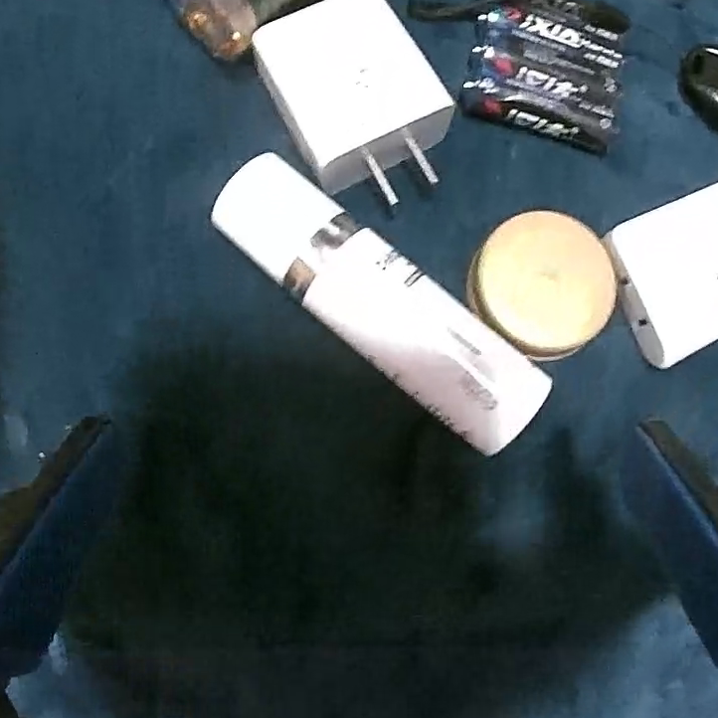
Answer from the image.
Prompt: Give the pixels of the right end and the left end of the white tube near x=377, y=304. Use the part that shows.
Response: x=526, y=427 and x=229, y=178

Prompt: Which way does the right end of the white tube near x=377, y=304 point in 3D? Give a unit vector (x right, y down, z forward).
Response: (0.76, 0.65, -0.05)

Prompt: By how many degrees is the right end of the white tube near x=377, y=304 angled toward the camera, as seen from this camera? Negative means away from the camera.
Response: 6

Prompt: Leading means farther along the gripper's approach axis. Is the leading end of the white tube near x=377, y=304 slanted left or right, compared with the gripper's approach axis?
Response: Left.

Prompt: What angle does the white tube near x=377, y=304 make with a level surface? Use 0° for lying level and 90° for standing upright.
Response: 1°.

